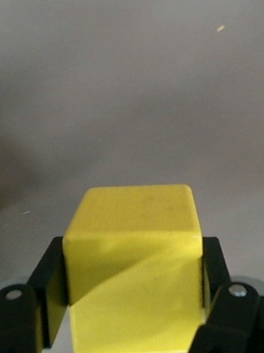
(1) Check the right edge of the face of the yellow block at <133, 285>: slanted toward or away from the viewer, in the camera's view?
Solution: Toward
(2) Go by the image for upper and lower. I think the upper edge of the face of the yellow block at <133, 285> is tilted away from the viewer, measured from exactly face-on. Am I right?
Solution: No
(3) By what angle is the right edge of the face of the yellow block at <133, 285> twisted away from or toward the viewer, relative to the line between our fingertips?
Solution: Toward by 4°
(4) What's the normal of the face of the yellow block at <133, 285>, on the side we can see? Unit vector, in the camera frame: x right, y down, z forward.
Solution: (-0.13, 0.26, -0.96)
